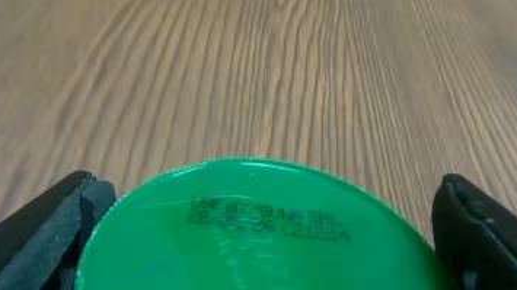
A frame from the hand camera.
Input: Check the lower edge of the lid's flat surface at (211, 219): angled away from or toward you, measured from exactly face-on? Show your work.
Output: Normal (right, down, forward): x=0.11, y=-0.72, z=-0.68
Result: toward me
